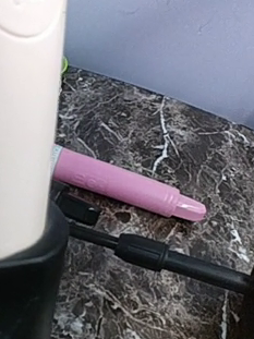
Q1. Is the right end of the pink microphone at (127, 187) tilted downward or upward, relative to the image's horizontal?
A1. Downward.

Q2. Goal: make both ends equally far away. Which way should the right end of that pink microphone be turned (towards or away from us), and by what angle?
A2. Turn it 6 degrees towards us.

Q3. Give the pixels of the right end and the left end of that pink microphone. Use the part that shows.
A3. (205, 215) and (49, 161)

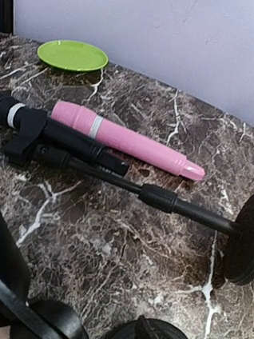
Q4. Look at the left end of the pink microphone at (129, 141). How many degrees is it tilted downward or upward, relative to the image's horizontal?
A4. 25 degrees upward.

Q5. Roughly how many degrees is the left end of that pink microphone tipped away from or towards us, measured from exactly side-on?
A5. 5 degrees towards us.

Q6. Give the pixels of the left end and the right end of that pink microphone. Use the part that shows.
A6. (53, 108) and (203, 178)

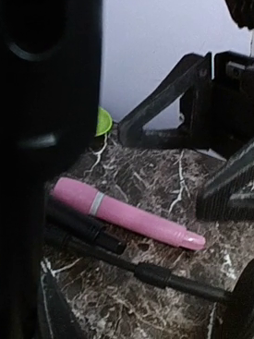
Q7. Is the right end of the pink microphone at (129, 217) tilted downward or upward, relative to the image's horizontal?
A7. Downward.

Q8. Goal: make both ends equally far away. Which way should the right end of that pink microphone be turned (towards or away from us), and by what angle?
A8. Turn it 4 degrees towards us.

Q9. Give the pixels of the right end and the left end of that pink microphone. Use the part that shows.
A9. (204, 246) and (55, 185)

